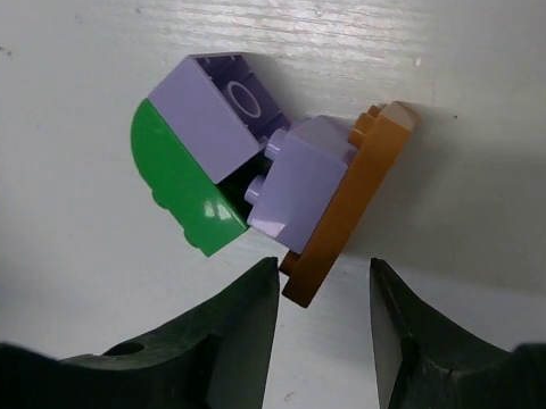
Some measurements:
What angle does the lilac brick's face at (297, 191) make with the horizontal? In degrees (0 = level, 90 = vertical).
2°
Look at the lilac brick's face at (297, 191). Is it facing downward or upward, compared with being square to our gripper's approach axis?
upward
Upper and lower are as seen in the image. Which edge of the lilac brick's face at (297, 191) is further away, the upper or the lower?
the lower edge
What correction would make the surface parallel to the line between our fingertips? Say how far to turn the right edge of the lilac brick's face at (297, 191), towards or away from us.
turn it away from us by 12°
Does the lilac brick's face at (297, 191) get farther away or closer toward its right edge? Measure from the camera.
closer
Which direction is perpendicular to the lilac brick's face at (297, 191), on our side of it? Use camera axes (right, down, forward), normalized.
[-0.36, 0.29, -0.89]
